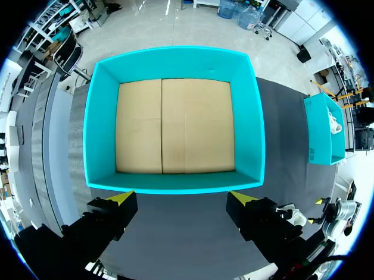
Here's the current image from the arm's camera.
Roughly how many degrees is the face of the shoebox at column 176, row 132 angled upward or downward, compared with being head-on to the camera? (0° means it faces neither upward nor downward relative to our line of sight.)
up by 6°
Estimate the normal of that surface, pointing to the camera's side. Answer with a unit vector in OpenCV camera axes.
[0.06, -0.05, -1.00]
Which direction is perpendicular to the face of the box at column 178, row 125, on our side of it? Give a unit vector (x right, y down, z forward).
[0.06, -0.05, -1.00]
